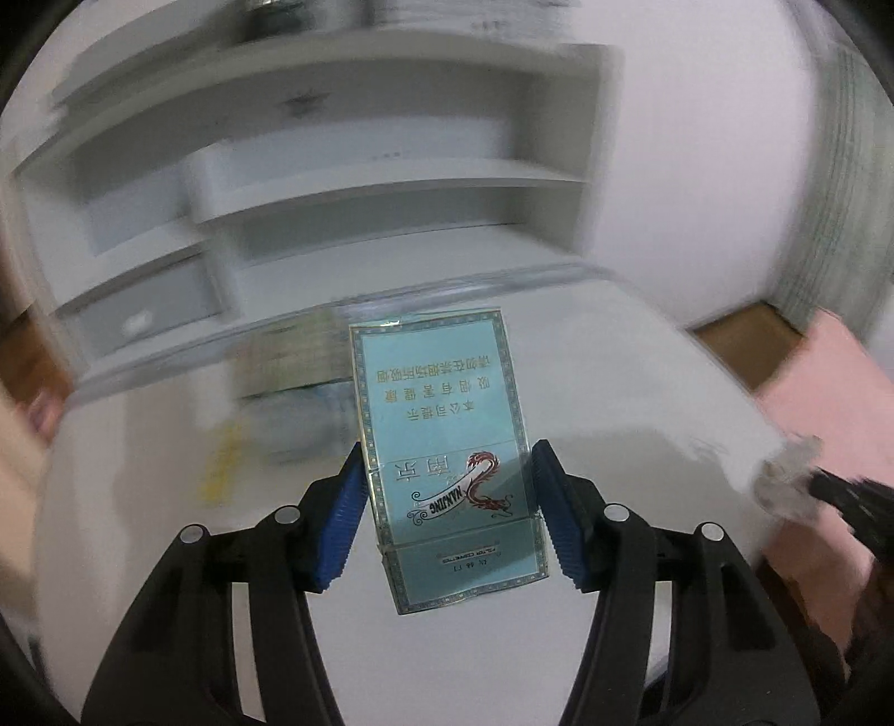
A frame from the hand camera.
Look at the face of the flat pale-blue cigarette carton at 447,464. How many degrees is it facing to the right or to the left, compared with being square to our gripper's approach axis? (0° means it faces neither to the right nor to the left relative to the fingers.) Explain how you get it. Normal (right, down, forward): (0.15, -0.26, -0.95)
Fingers: (-0.01, -0.27, 0.96)
Result: right by 9 degrees
